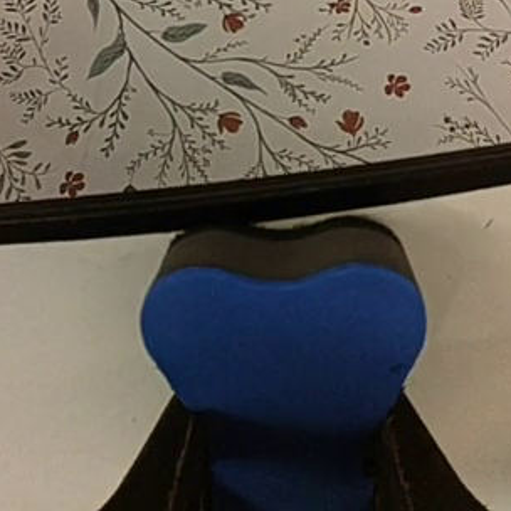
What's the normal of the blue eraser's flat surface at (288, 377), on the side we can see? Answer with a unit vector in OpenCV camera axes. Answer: x=-0.06, y=0.45, z=-0.89
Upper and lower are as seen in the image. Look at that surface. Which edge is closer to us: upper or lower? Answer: upper
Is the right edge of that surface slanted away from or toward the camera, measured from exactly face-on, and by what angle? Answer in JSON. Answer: {"direction": "toward", "degrees": 1}
